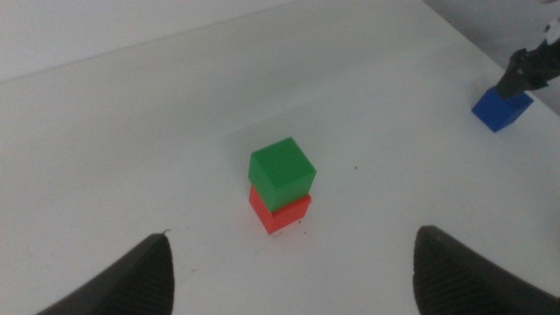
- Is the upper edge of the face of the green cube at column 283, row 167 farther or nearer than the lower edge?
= Farther
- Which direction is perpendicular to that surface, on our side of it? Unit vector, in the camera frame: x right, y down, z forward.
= (0.08, -0.54, -0.84)
